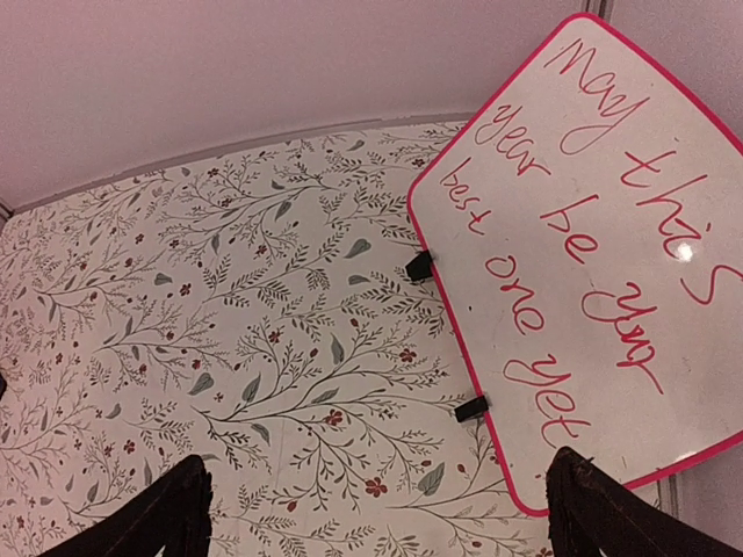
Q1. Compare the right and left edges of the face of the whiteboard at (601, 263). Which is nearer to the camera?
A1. the right edge

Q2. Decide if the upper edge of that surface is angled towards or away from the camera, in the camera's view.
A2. away

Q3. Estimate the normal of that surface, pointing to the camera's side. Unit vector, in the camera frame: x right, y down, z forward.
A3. [-0.80, -0.12, -0.58]

